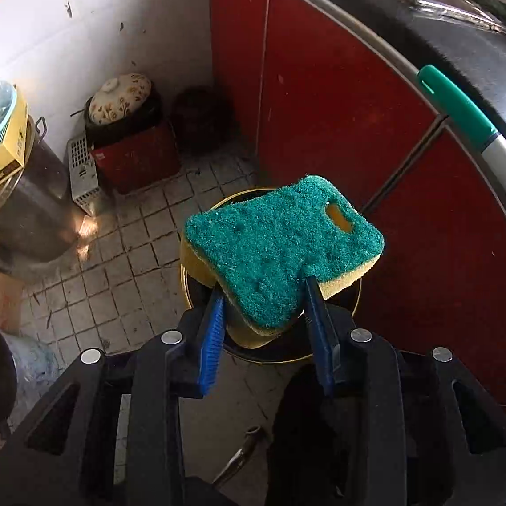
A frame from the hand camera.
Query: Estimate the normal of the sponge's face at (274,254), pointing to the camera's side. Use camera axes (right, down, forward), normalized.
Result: [0.24, -0.53, -0.81]
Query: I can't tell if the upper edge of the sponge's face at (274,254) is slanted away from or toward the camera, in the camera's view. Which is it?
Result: away
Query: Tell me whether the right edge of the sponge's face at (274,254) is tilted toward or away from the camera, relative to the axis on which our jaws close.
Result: away
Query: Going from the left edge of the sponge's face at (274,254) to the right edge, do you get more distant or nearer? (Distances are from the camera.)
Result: more distant
